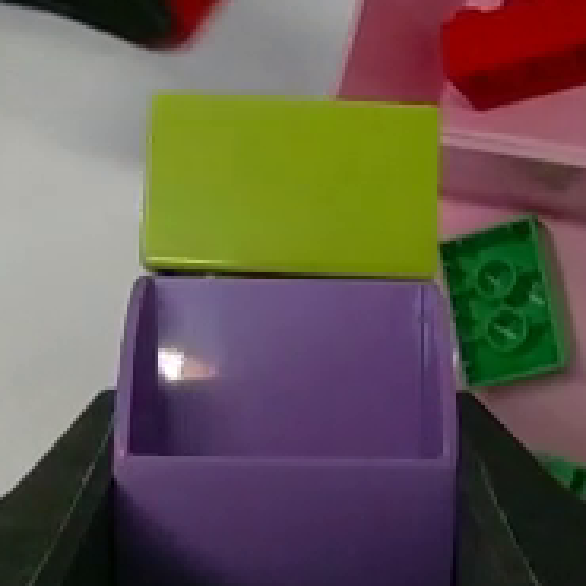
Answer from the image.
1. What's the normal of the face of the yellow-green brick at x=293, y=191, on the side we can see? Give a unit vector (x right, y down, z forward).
(0.05, -0.17, -0.98)
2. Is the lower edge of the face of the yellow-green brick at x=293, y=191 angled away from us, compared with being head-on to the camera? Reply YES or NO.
NO
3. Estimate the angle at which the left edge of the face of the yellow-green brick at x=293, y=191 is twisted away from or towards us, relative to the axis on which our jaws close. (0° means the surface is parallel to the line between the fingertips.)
3° towards
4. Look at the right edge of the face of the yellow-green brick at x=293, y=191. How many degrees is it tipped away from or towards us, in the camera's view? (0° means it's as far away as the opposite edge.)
3° away
